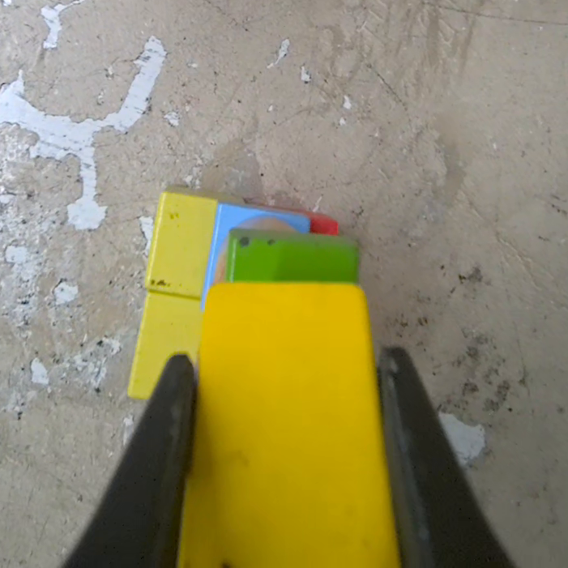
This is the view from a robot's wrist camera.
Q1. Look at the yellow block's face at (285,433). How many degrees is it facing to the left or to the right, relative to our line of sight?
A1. 0°

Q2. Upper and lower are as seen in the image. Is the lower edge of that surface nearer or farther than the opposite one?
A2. nearer

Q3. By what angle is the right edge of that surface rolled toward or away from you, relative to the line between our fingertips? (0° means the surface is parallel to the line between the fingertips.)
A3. 2° toward

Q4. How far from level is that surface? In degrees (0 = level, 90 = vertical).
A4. 36°

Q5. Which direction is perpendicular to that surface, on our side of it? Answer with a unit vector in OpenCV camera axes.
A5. [-0.01, -0.39, -0.92]

